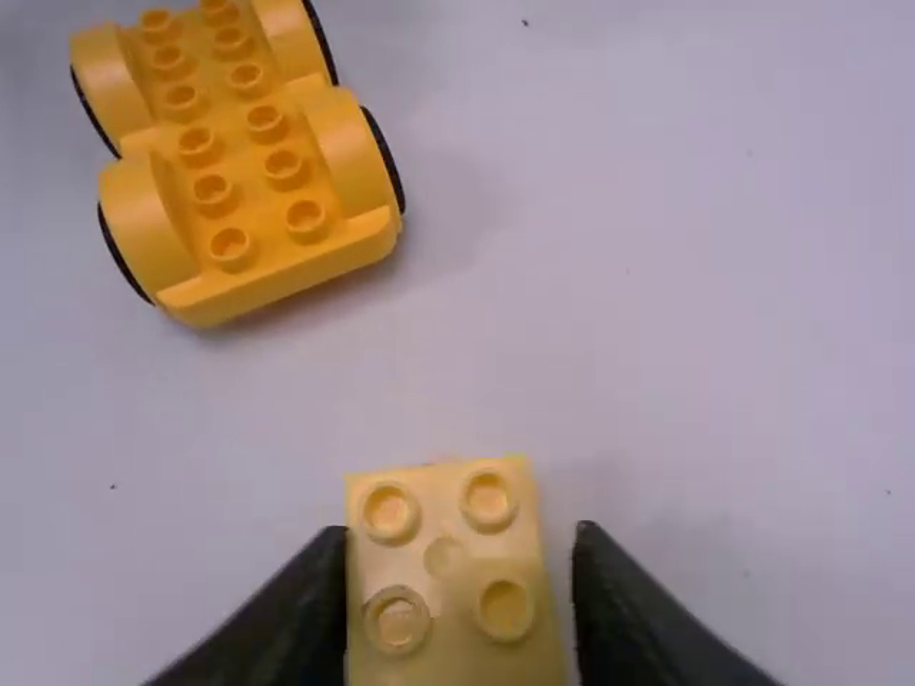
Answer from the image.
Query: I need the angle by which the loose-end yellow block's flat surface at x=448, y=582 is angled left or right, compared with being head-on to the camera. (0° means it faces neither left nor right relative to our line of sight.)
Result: 0°.
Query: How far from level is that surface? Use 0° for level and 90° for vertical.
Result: 5°.
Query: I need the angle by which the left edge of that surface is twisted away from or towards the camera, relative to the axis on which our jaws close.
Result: Towards the camera by 2°.
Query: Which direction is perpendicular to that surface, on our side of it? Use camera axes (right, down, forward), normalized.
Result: (0.02, -0.41, -0.91)
